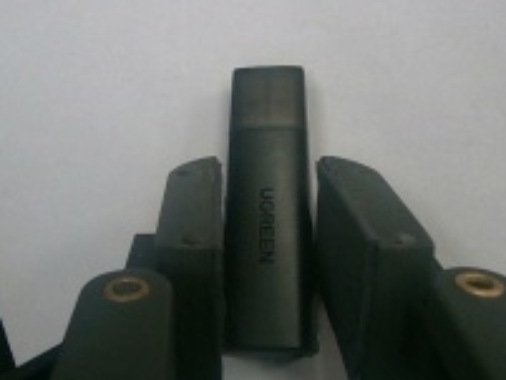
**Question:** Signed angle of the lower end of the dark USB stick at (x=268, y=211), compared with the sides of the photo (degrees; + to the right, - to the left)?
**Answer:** 1

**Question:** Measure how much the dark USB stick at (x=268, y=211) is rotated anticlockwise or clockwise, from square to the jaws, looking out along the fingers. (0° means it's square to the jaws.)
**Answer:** 0 deg

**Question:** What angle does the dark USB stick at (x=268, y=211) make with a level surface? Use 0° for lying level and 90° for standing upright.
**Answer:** 1 deg

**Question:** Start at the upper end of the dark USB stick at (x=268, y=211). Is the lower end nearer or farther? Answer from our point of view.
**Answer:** nearer

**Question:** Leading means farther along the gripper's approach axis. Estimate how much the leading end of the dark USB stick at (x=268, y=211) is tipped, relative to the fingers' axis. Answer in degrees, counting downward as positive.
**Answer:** -52

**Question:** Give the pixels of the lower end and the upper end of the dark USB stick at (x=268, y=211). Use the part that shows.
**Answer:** (x=270, y=355) and (x=265, y=67)

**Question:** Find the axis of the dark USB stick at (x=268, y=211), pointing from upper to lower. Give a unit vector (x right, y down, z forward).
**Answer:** x=0.01, y=0.92, z=-0.38

